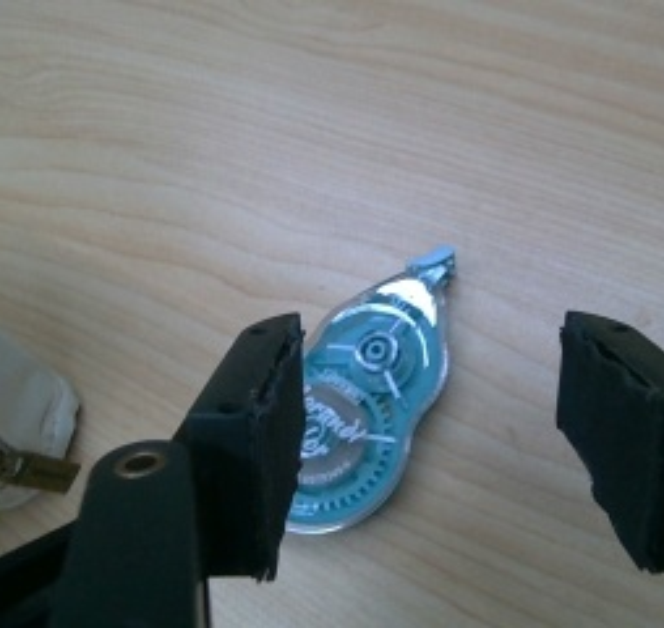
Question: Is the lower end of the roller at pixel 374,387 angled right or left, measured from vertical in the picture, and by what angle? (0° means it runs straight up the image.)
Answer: left by 21°

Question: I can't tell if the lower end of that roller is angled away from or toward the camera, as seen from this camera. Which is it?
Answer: toward the camera

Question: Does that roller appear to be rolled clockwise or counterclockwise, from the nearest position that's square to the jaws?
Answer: clockwise

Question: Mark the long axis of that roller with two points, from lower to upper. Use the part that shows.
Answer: 314,541 and 429,241

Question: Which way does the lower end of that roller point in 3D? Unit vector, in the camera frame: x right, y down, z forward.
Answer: [-0.37, 0.89, -0.25]

